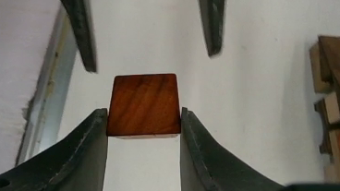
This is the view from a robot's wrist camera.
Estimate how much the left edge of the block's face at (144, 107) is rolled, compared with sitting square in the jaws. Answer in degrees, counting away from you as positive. 0
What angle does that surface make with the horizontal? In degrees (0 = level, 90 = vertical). 34 deg.
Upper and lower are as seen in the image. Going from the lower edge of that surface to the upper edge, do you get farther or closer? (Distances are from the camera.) Farther.
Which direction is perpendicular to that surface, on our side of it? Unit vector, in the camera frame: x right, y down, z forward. [0.02, -0.78, -0.62]
